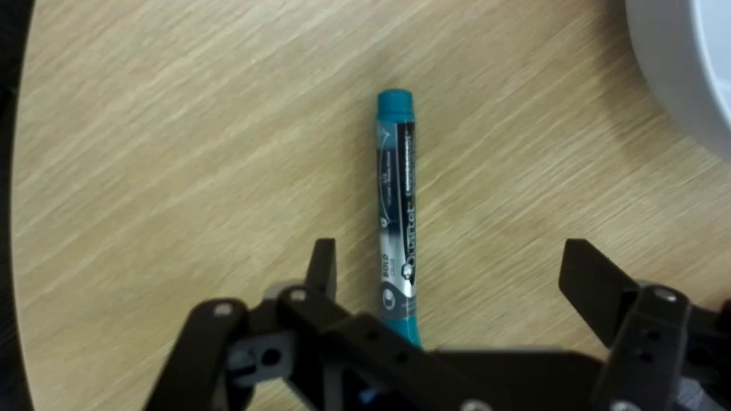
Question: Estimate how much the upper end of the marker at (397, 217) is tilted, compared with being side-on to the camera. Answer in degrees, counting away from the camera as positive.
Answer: -14

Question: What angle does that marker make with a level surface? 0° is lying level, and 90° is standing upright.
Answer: 5 deg

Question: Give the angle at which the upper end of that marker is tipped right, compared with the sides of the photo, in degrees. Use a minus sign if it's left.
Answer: -1

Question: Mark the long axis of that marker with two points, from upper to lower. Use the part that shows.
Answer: (394, 89) and (400, 346)

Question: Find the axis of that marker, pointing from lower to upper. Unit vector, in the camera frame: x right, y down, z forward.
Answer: (-0.03, -0.98, -0.20)

